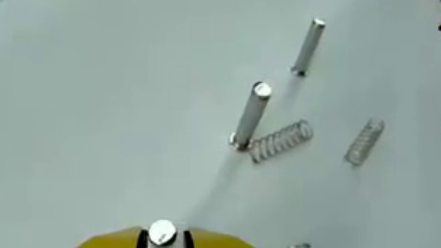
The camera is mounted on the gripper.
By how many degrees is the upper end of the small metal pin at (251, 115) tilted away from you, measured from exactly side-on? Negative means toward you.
-50
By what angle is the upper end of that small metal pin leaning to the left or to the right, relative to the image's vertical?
To the right by 23°.
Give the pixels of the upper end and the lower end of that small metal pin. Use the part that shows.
(265, 82) and (236, 148)
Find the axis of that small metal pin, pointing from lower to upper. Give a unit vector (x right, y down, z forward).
x=0.19, y=-0.58, z=-0.80
